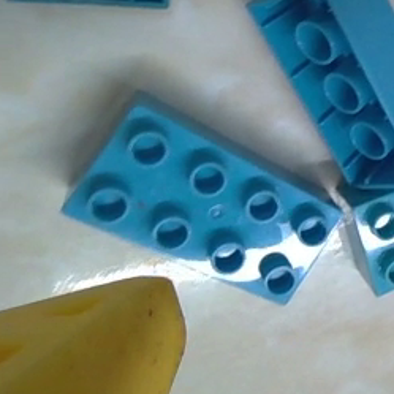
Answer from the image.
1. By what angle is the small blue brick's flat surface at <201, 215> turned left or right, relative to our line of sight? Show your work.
Normal (right, down, forward): x=0.10, y=0.29, z=-0.95
Result: Right by 6 degrees
